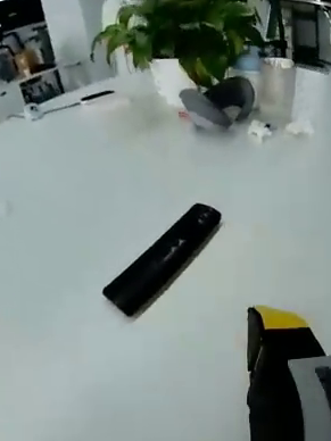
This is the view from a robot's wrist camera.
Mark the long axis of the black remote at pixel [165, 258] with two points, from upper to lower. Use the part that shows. [212, 206] and [115, 306]
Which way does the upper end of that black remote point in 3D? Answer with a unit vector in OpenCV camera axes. x=0.62, y=-0.59, z=0.51
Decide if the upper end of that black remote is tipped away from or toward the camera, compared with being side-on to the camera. away
